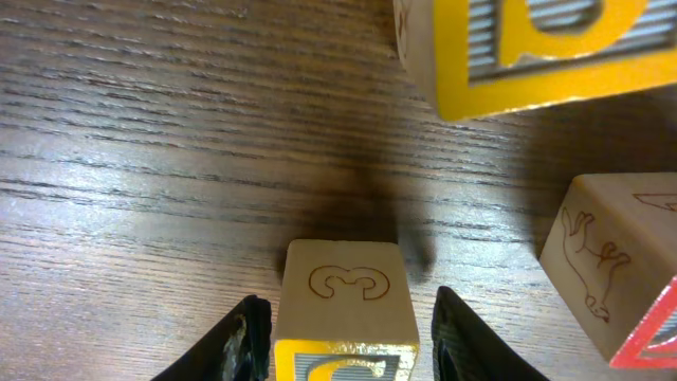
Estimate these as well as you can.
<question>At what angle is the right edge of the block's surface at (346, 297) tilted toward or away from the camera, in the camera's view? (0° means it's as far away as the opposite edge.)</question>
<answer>Away from the camera by 5 deg.</answer>
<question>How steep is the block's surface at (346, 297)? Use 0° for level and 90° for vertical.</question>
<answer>89 deg.</answer>
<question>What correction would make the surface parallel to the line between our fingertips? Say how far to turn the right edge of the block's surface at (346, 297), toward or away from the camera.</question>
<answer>Turn it toward the camera by 3 deg.</answer>
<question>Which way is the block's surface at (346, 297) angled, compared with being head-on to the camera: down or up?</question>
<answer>Up.</answer>
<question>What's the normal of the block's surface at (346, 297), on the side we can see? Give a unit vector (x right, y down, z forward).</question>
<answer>[0.06, -0.82, -0.56]</answer>
